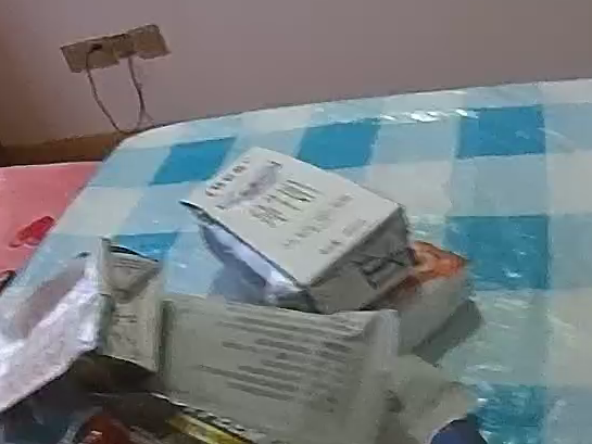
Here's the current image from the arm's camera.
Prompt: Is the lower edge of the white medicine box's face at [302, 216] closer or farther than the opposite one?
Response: Closer.

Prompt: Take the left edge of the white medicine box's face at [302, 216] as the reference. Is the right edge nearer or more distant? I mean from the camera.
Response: Nearer.

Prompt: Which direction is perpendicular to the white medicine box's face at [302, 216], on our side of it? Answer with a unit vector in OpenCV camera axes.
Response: x=-0.40, y=-0.74, z=-0.53

